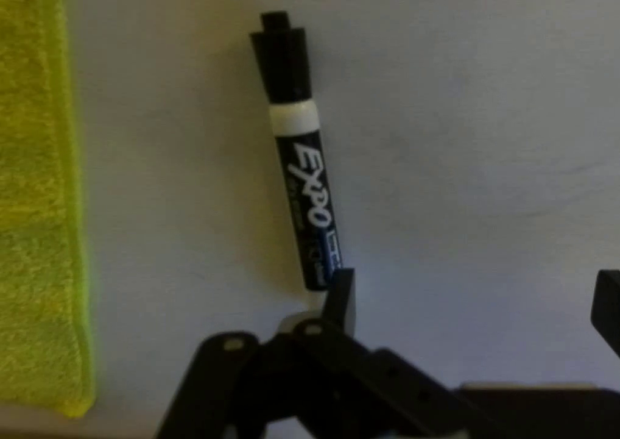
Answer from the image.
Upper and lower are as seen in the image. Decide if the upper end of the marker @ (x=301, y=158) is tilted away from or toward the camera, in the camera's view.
toward

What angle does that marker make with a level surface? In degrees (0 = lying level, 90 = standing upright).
1°

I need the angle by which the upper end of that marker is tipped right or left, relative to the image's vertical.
11° left

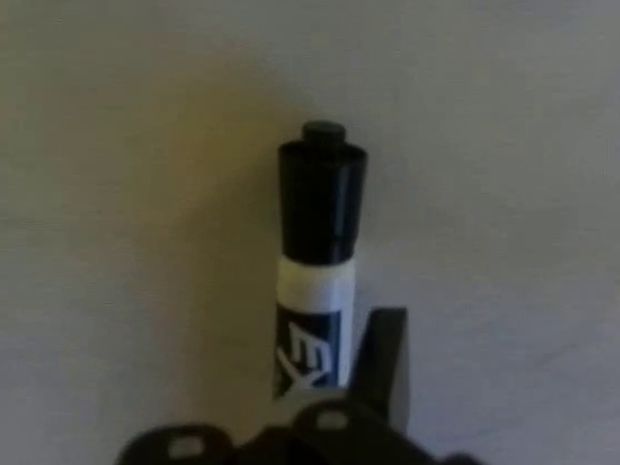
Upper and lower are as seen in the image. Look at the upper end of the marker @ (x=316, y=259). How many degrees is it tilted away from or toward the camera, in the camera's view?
25° toward

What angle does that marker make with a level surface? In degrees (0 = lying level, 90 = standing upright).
0°

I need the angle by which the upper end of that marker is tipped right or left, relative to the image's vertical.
3° right

